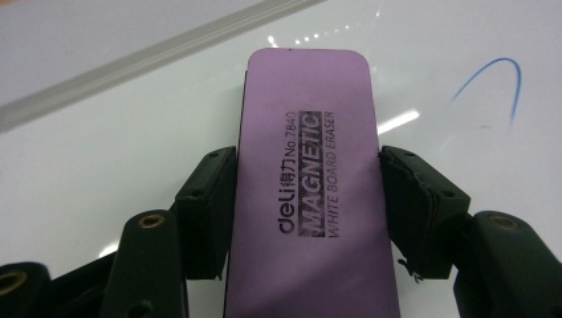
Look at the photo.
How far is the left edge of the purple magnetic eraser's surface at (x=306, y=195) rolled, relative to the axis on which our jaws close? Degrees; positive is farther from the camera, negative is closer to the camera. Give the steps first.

Normal (right, down, forward): (0.01, -0.39, -0.92)
Line between the fingertips: (1.00, 0.00, 0.00)
Result: -1

